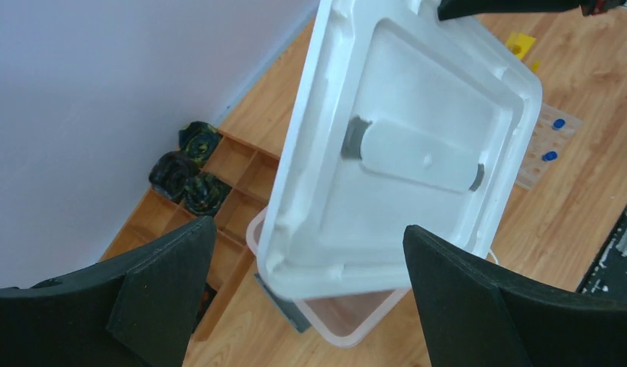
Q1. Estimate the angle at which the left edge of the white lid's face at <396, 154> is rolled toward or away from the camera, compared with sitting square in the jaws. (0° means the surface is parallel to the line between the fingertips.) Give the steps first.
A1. Normal (right, down, forward): [0.61, 0.23, -0.76]
Line between the fingertips: [1.00, 0.02, 0.01]
Result: 38 deg toward the camera

